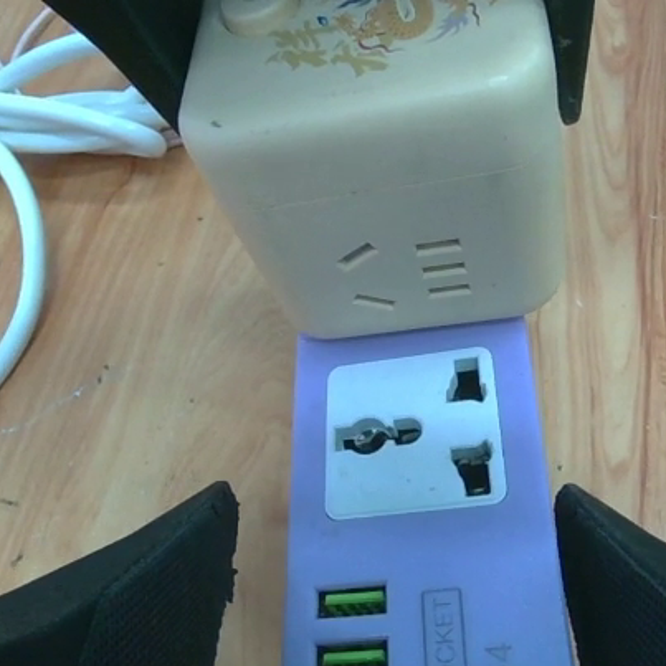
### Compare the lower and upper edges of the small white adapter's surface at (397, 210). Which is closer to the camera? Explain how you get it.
Normal (right, down, forward): x=-0.03, y=0.82, z=-0.57
Result: Upper.

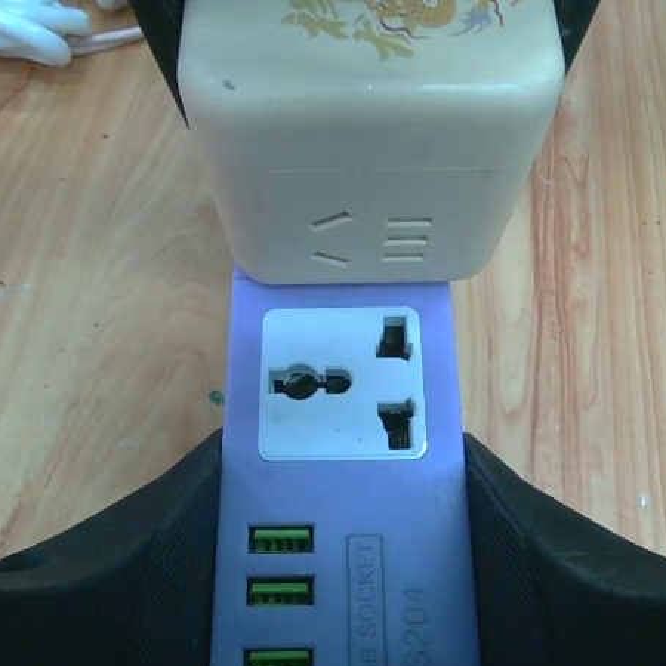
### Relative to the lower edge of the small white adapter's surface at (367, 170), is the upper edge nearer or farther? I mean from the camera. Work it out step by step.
Normal (right, down, forward): x=0.00, y=0.91, z=-0.42
Result: Nearer.

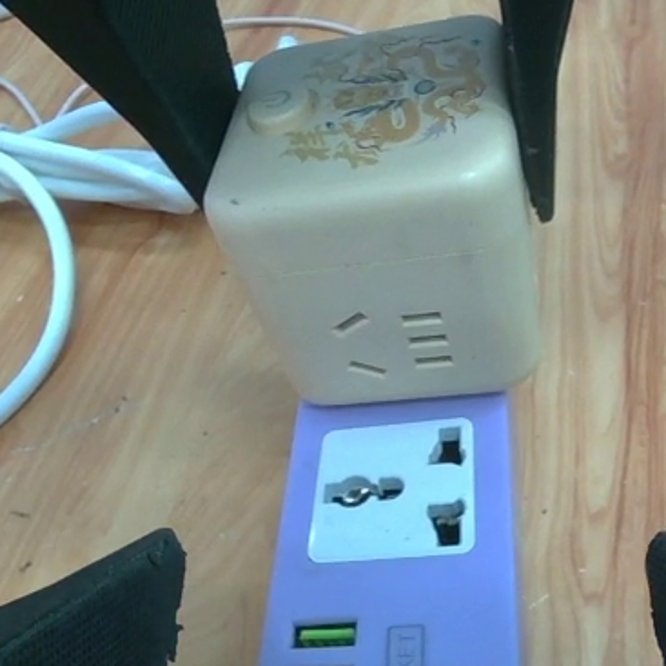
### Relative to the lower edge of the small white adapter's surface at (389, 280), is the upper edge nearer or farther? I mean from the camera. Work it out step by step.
Normal (right, down, forward): x=-0.12, y=0.71, z=-0.70
Result: Nearer.

